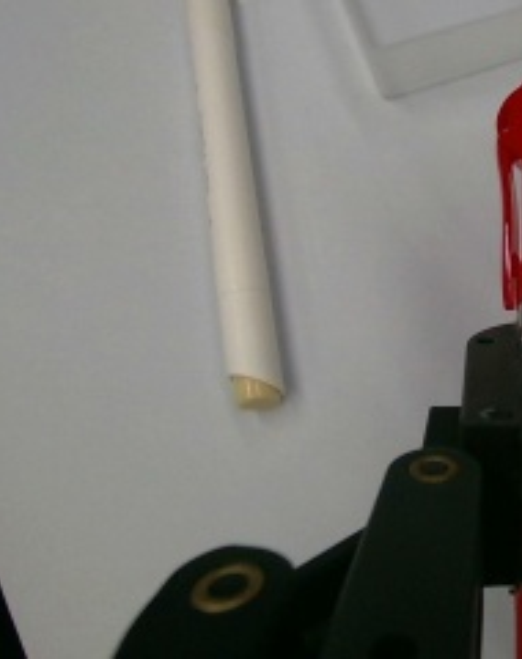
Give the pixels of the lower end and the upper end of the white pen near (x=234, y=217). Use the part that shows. (x=260, y=409) and (x=207, y=0)
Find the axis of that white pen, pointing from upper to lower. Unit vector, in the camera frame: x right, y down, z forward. x=0.12, y=0.89, z=-0.45
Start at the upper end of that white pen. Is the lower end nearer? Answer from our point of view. Yes.
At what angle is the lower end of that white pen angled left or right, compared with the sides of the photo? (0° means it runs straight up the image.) Right by 7°.
